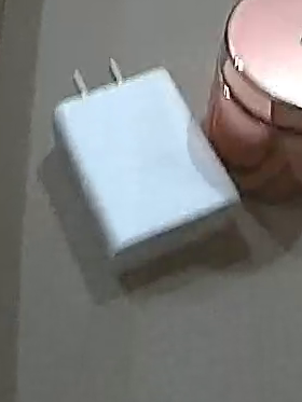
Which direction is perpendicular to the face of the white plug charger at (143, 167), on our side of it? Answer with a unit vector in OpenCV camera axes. [0.05, -0.40, -0.91]
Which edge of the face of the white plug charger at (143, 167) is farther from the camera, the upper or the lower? The upper edge
